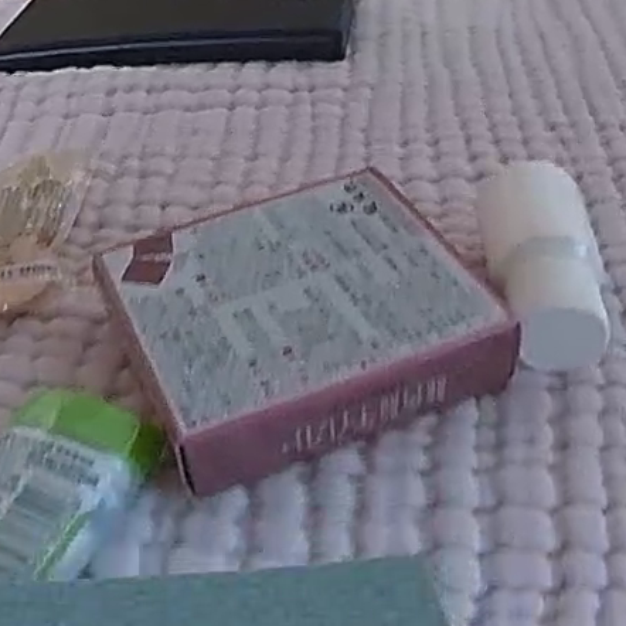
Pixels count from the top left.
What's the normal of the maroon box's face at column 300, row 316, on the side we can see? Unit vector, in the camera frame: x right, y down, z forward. x=-0.05, y=-0.74, z=-0.67
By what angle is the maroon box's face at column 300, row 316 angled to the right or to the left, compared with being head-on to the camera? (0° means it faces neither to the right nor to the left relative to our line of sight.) 5° to the left
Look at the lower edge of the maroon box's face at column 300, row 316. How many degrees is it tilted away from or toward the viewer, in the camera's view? 48° toward the viewer
